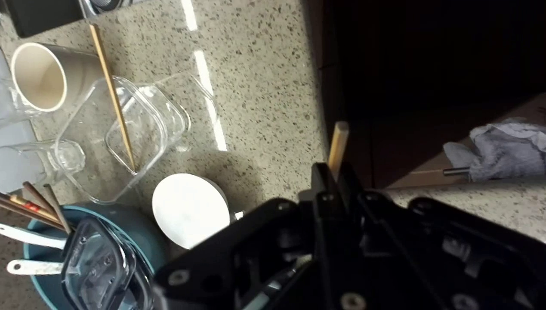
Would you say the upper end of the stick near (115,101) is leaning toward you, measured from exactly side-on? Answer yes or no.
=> Yes
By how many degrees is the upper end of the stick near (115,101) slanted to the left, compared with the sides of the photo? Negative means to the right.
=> 16
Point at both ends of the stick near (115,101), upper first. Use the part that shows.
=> (92,24) and (135,170)
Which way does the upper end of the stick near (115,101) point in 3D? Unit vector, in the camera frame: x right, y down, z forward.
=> x=0.18, y=-0.60, z=-0.78
